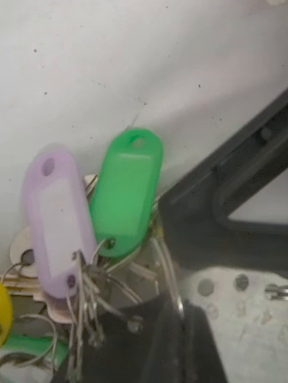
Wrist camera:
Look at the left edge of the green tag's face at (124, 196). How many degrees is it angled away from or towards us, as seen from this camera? away from us by 5 degrees
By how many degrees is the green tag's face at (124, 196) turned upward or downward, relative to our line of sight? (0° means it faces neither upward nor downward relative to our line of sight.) upward by 21 degrees
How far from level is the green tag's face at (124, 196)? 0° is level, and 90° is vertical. 17 degrees
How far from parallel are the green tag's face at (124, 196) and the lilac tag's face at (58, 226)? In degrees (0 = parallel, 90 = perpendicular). 11 degrees
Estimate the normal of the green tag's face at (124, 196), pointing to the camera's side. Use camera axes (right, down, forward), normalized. x=-0.04, y=-0.37, z=-0.93
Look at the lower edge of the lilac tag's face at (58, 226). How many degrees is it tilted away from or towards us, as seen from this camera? towards us by 10 degrees
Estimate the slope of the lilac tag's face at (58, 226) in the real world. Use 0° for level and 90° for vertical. 17 degrees
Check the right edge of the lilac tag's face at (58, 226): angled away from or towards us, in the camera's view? towards us
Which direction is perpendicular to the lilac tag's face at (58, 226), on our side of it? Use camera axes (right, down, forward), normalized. x=-0.17, y=-0.22, z=-0.96
